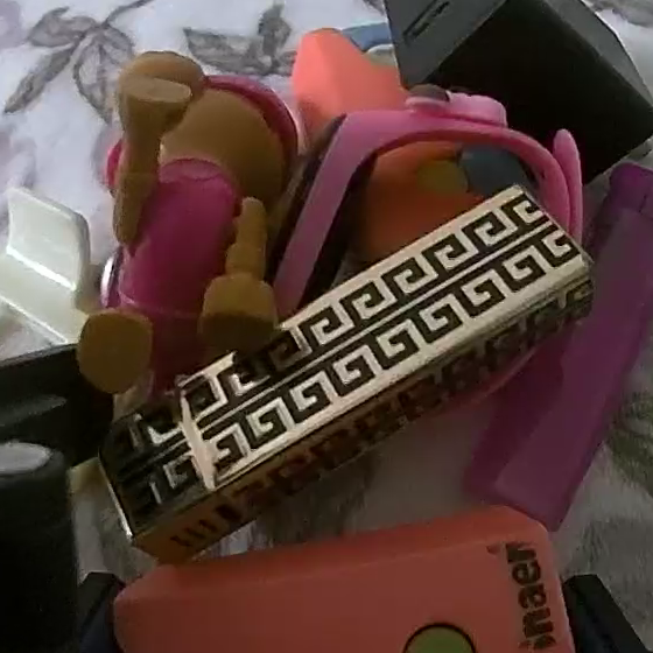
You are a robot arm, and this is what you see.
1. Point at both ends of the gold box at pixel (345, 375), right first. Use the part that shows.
(571, 232) and (118, 519)
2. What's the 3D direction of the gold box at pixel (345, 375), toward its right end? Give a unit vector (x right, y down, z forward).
[0.84, -0.53, 0.06]
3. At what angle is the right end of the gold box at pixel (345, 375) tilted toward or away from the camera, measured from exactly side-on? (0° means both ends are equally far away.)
3° away
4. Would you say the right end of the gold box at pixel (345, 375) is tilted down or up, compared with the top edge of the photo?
up
